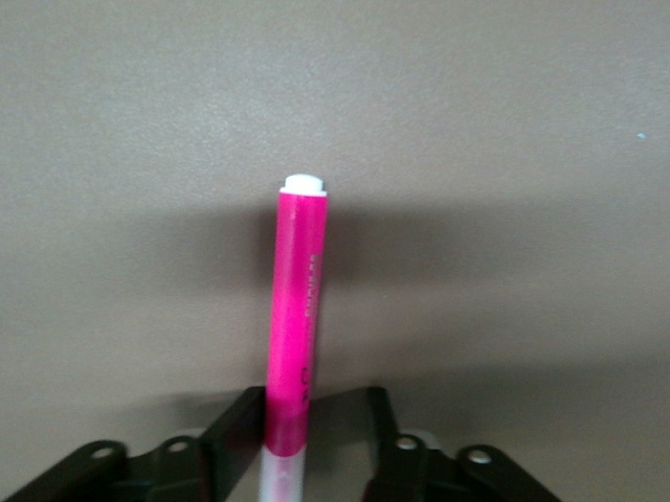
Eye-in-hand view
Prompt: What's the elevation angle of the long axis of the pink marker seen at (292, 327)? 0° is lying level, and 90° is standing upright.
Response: 1°.

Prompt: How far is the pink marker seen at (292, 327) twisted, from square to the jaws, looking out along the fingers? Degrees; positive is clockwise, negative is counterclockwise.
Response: 6

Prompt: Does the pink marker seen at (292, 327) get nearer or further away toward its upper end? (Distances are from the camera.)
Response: Nearer.

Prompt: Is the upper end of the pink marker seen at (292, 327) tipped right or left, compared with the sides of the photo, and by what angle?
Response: 4° right.

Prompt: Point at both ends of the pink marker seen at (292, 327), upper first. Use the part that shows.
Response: (303, 174) and (280, 501)

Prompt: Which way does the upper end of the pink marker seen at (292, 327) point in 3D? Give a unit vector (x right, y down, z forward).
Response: (0.09, -0.97, -0.22)

